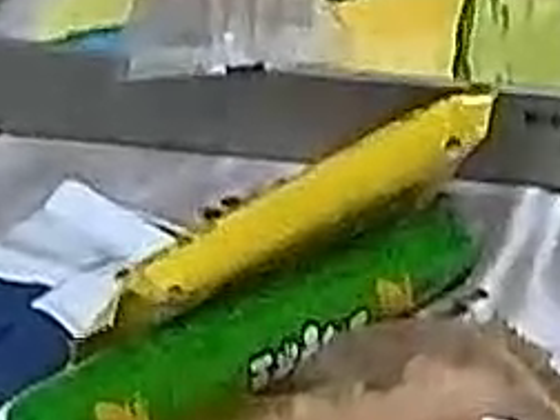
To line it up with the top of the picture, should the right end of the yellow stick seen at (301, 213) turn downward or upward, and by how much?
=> Turn it 27 degrees down
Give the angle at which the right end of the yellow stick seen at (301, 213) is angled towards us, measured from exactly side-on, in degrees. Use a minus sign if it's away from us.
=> -16
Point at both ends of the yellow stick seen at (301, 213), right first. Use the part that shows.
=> (500, 113) and (102, 315)
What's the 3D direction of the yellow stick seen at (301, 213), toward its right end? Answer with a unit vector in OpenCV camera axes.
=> (0.86, -0.43, 0.26)
